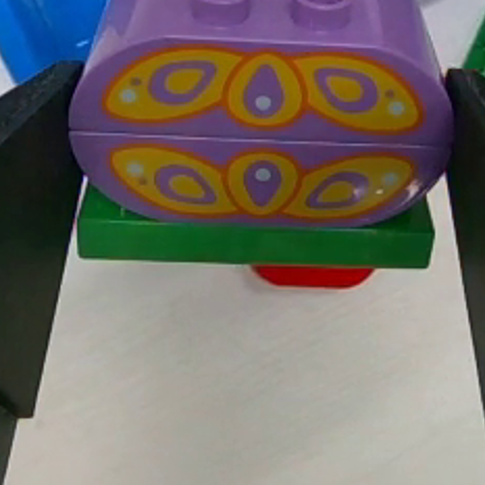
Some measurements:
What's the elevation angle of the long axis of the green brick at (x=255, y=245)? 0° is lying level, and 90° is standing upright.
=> 6°
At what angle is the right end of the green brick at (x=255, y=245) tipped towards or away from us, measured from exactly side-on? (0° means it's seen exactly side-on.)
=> 2° away from us
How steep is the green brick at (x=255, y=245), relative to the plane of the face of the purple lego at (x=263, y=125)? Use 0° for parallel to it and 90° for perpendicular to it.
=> 1°
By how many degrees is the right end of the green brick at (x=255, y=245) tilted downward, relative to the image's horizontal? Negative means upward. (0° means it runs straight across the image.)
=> 2
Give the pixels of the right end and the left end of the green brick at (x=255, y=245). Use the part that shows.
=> (x=432, y=252) and (x=76, y=237)
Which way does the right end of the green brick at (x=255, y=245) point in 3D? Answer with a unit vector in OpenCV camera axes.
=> (1.00, 0.05, 0.03)
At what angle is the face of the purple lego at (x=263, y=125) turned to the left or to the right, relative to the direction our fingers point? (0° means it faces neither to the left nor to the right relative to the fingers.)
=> 2° to the right
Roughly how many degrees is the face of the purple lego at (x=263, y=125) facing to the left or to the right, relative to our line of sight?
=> 1° to the left
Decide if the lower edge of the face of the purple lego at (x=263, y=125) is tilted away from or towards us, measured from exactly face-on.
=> away from us
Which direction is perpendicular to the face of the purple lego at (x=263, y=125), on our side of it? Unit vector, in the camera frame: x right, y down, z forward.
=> (-0.03, 0.68, -0.73)
